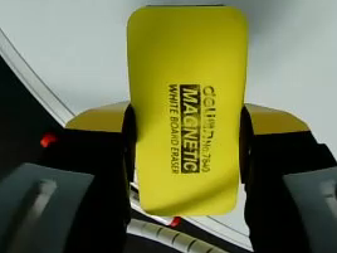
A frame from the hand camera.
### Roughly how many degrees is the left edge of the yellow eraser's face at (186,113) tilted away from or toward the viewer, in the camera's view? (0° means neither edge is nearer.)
1° away from the viewer.

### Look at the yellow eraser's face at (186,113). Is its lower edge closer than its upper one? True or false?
False.

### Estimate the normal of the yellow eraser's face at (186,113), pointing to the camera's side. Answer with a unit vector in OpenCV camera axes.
x=-0.08, y=0.44, z=-0.89

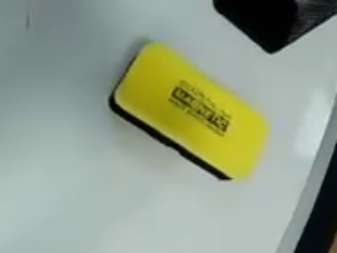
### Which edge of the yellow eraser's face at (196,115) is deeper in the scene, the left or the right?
The right edge.

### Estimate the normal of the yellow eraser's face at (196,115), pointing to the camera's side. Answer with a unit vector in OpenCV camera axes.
x=0.35, y=-0.17, z=-0.92

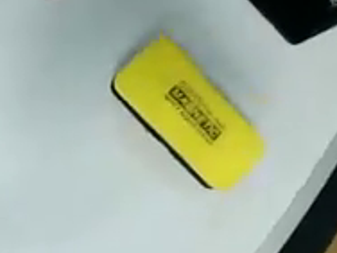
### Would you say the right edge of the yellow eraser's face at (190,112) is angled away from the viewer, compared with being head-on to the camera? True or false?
True.

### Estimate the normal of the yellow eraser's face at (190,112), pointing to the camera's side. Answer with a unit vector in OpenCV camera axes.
x=0.26, y=-0.08, z=-0.96

